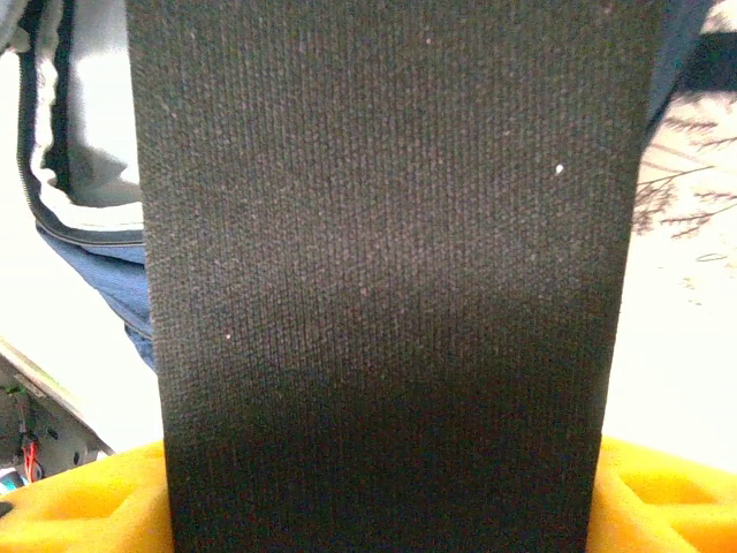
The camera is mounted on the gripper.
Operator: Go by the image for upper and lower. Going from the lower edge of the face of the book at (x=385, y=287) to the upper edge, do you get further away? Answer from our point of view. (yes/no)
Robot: No
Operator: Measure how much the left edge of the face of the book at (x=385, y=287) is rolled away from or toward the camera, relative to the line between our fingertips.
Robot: 1 degree away
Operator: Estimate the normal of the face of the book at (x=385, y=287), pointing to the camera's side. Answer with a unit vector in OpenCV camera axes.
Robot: [-0.03, 0.18, -0.98]
